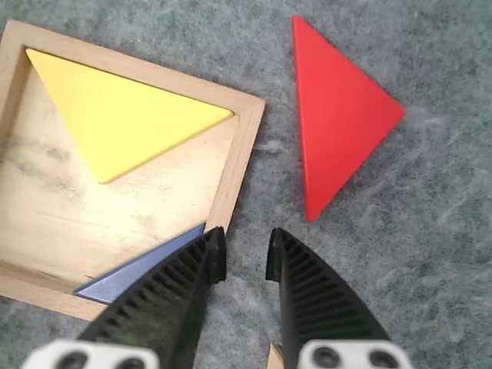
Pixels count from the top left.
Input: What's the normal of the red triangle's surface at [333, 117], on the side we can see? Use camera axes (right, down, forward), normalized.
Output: x=0.00, y=0.03, z=-1.00
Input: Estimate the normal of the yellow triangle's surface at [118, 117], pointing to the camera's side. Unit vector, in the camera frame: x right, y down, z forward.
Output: x=0.00, y=0.02, z=-1.00
